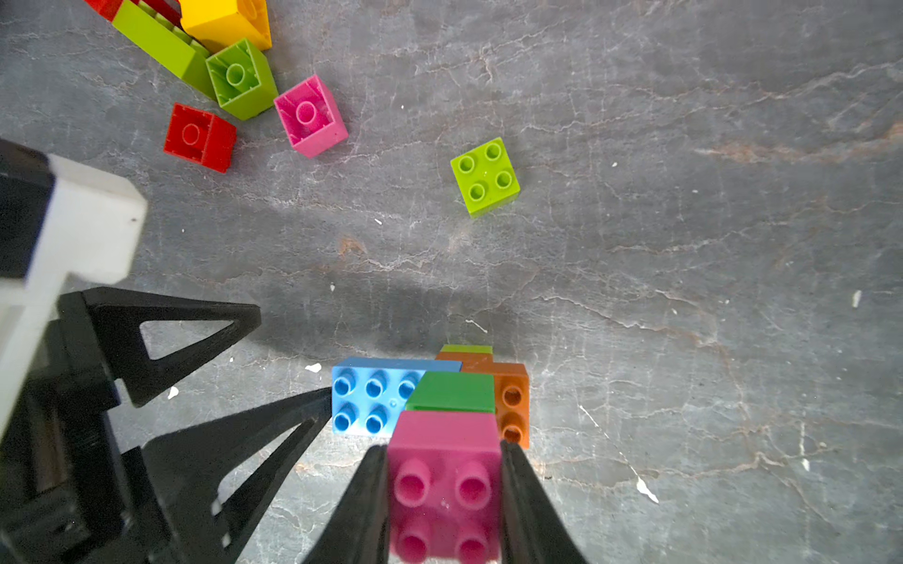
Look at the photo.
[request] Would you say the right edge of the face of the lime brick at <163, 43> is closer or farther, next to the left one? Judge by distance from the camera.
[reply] closer
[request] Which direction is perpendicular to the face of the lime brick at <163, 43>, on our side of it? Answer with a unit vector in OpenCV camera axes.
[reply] [-0.13, 0.05, -0.99]
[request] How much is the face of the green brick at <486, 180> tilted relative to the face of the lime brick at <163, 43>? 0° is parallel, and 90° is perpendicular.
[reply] 1 deg
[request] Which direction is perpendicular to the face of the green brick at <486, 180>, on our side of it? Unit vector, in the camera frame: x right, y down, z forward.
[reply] [-0.13, 0.03, -0.99]
